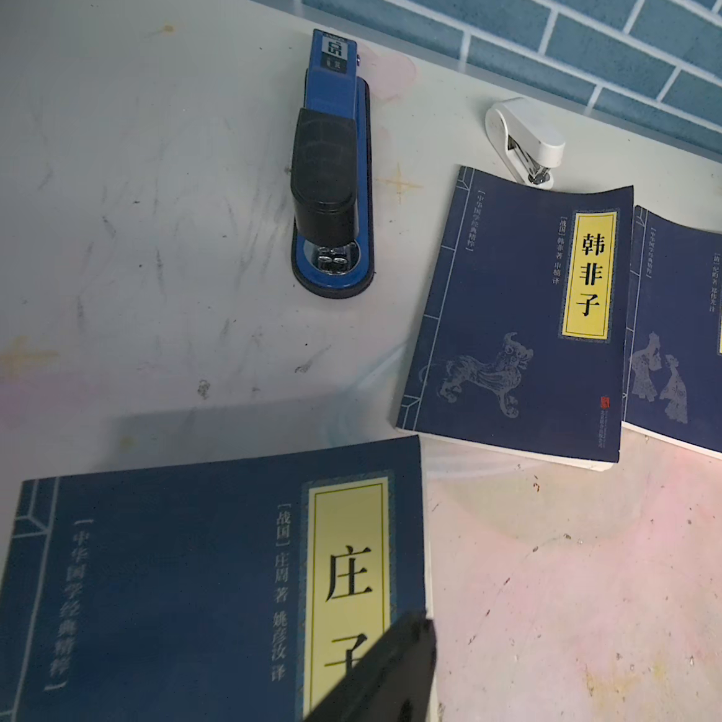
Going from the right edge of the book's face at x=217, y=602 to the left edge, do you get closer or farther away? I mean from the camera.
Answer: farther away
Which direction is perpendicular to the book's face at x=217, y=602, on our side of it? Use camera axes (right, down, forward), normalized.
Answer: (-0.20, -0.38, -0.90)
